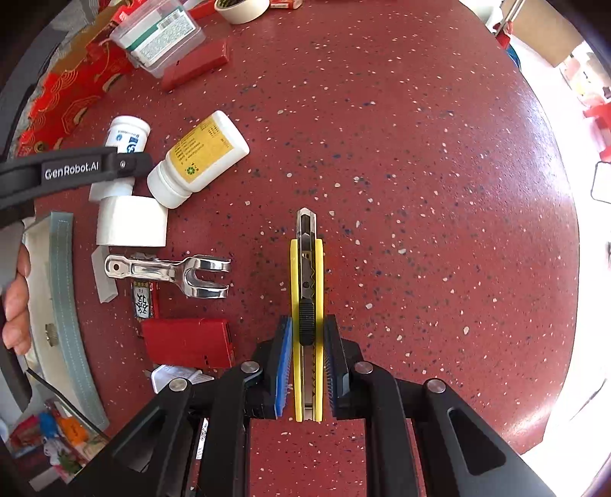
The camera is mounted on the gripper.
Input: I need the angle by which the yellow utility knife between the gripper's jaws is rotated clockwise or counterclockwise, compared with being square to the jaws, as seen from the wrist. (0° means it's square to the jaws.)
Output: Counterclockwise by 1 degree
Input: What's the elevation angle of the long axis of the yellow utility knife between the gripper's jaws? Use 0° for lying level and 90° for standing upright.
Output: 1 degree
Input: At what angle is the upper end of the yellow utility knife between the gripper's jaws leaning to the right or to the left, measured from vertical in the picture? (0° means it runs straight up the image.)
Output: To the left by 1 degree
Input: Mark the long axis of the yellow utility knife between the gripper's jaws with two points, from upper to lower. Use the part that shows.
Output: (306, 208) and (310, 422)
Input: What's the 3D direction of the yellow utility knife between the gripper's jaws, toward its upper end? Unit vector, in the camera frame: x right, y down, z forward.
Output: (-0.02, -1.00, 0.03)
